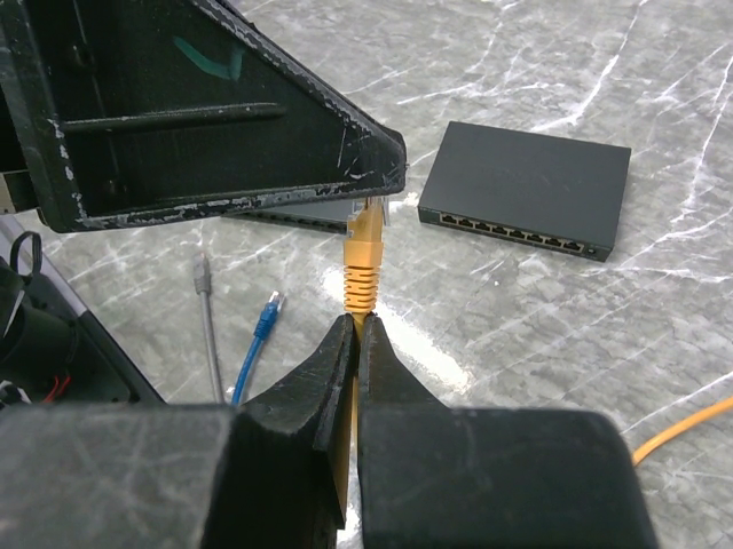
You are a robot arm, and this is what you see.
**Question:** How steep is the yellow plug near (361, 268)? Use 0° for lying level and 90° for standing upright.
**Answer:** 30 deg.

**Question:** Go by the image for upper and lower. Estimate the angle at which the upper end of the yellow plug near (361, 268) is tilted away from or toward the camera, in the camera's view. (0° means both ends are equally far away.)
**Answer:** Toward the camera by 5 deg.

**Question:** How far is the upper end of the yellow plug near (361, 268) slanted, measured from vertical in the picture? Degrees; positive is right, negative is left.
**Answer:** 5

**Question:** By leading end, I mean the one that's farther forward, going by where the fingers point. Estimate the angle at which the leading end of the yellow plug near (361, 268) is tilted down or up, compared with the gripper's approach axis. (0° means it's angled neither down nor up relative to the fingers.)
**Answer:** Up by 45 deg.

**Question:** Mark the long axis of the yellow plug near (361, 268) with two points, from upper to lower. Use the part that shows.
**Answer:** (368, 196) and (355, 339)

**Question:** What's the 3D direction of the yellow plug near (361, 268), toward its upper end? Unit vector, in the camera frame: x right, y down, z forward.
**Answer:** (0.09, -0.99, -0.10)

